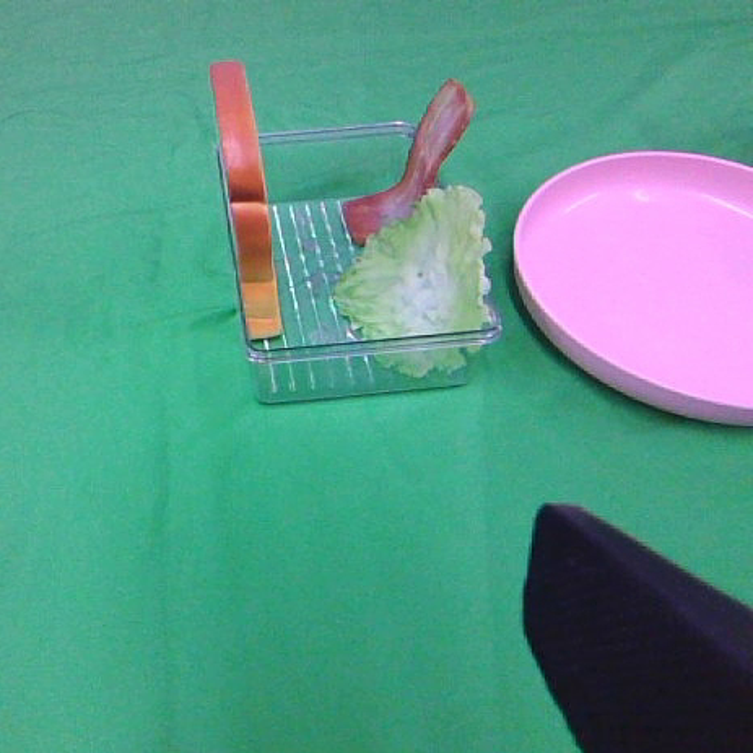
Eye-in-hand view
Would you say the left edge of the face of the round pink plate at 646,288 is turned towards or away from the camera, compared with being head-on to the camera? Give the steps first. Normal (right, down, forward): [0.16, -0.61, -0.78]
Result: Towards the camera.
